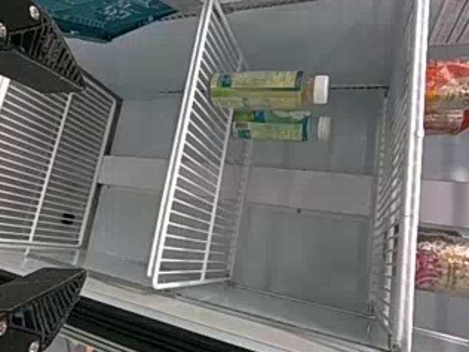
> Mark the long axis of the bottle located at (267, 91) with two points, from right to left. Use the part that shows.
(328, 92) and (209, 90)
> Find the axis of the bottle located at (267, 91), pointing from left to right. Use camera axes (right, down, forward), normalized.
x=0.96, y=0.11, z=-0.27
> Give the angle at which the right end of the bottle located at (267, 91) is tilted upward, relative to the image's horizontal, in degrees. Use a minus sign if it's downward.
-1
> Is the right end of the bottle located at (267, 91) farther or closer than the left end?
Closer
